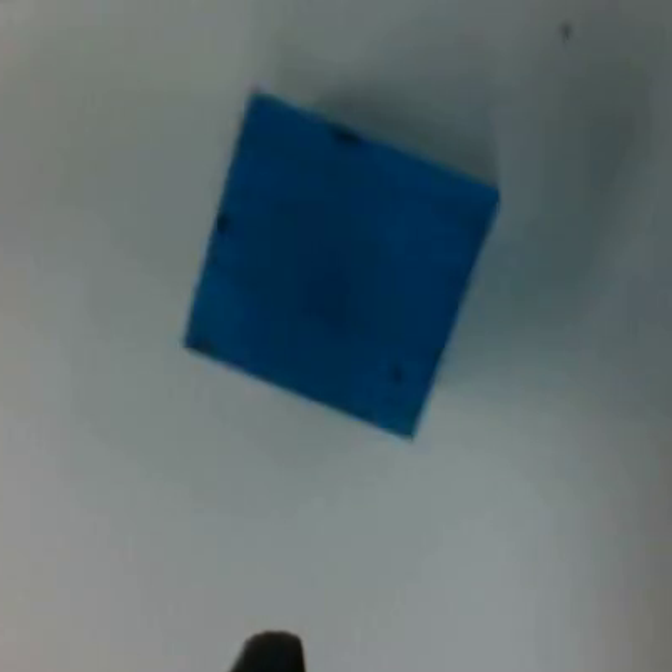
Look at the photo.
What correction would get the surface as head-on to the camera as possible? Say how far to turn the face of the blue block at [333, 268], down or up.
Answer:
Turn it 2° up.
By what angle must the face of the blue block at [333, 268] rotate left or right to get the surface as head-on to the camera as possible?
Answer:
Turn it 10° right.
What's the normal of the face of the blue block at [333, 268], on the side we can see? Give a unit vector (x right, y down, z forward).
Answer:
(-0.16, 0.09, -0.98)
